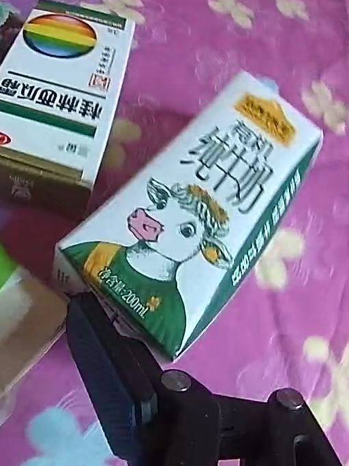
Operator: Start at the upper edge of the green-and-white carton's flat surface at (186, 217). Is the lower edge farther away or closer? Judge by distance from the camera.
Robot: closer
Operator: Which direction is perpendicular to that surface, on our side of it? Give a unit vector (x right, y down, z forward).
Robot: [0.29, -0.46, -0.84]
